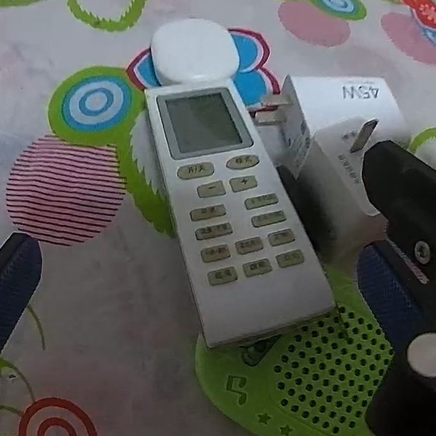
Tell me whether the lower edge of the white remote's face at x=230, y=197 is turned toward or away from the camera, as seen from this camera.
Toward.
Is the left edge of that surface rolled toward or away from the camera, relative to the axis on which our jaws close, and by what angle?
0°.
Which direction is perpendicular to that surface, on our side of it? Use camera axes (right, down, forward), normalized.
[0.05, -0.52, -0.85]
